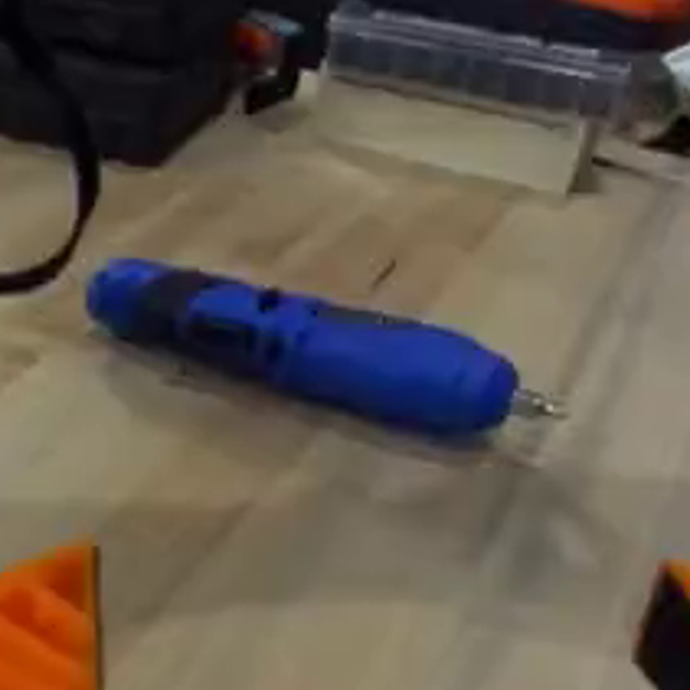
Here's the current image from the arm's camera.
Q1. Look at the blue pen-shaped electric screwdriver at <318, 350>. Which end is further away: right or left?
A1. left

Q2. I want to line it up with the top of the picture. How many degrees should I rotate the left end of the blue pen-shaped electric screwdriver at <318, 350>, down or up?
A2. turn it 16° down

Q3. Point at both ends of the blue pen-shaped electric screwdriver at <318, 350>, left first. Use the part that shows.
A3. <89, 286> and <559, 417>

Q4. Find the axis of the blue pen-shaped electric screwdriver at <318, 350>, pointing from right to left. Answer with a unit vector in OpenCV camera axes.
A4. x=-0.94, y=-0.27, z=0.21

